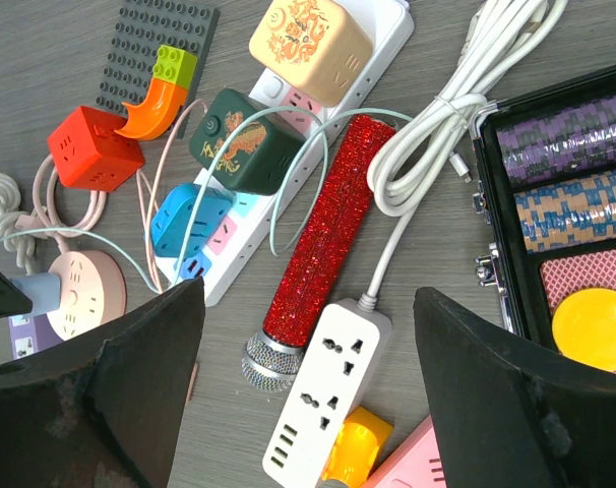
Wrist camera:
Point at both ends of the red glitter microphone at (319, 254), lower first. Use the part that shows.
(262, 390) and (376, 119)
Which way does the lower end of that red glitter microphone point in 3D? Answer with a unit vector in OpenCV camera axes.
(-0.38, 0.91, 0.16)
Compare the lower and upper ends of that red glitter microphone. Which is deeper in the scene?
The lower end
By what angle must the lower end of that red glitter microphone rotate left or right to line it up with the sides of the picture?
Turn it 23 degrees right
